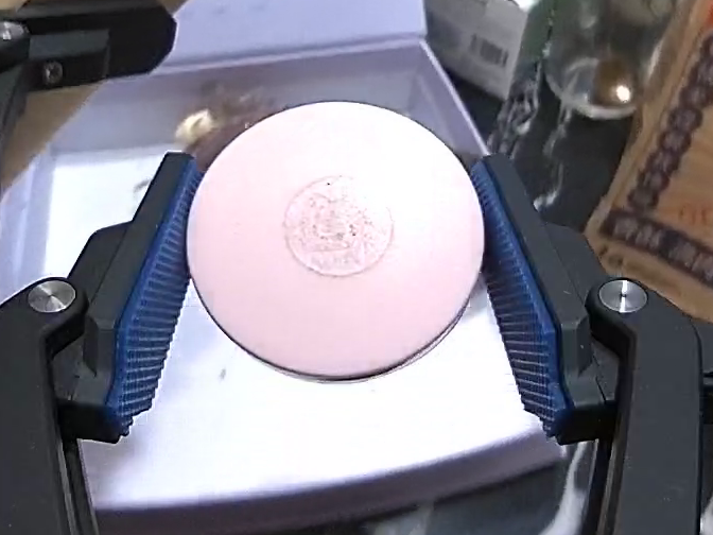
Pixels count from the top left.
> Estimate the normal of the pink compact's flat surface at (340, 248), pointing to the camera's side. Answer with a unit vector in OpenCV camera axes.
(-0.01, -0.24, -0.97)
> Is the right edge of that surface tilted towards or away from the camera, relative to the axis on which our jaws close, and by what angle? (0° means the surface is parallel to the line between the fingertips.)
2 deg towards the camera
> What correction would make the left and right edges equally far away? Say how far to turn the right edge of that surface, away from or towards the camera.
turn it 2 deg away from the camera
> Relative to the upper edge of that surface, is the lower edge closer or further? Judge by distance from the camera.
closer
